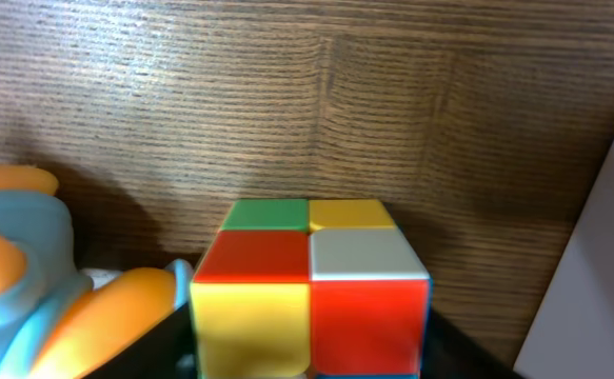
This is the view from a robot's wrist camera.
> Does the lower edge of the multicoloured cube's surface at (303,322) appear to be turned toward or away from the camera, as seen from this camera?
Away.
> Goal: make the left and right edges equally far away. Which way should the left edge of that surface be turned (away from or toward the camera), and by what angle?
0°.
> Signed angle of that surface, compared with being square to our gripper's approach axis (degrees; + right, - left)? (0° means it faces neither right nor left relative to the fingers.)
1
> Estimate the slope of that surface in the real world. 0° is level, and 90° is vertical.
2°.
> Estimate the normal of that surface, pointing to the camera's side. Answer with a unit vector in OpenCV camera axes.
(0.01, 0.27, -0.96)
